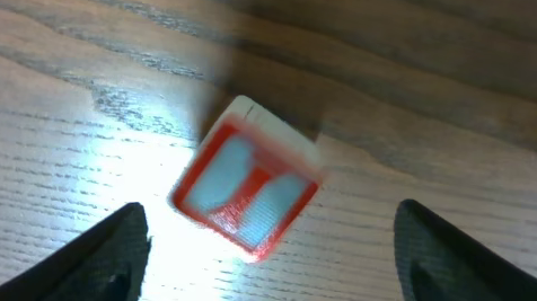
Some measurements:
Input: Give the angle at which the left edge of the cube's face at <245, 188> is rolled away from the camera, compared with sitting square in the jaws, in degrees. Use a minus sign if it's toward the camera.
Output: 1
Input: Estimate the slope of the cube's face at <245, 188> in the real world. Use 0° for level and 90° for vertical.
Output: 16°
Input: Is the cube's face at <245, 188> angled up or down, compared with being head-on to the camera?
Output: down
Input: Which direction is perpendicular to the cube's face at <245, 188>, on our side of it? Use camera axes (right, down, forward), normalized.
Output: (-0.01, 0.08, -1.00)
